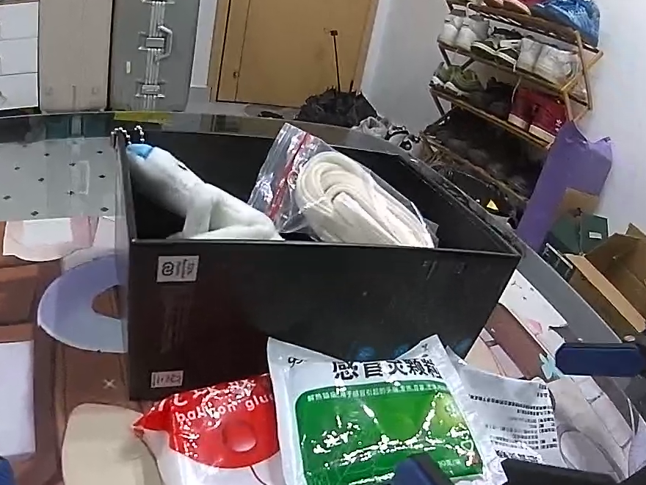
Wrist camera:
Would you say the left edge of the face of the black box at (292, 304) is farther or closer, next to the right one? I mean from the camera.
Closer
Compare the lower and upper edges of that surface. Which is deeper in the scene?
Lower
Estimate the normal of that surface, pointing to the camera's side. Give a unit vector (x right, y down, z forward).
[0.40, 0.52, -0.75]
